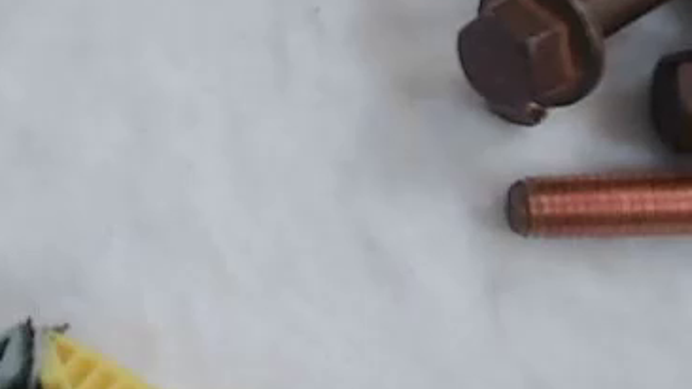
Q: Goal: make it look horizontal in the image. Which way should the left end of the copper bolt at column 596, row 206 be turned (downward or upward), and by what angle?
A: 0°
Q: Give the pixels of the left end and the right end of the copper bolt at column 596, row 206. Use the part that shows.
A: column 507, row 206 and column 691, row 205
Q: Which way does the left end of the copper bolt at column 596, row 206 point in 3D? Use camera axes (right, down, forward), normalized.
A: x=-1.00, y=0.01, z=-0.04
